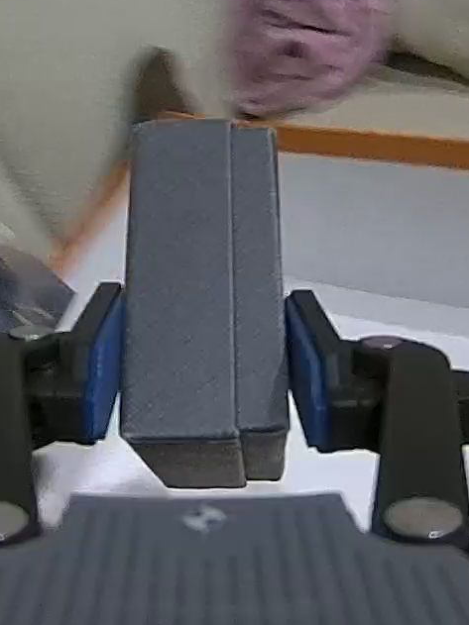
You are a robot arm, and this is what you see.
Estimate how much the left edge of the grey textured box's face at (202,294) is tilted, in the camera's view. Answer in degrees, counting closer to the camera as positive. -6
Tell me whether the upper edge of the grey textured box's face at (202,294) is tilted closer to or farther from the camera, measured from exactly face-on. farther from the camera
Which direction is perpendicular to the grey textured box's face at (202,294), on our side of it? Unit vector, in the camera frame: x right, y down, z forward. x=-0.06, y=-0.35, z=-0.94
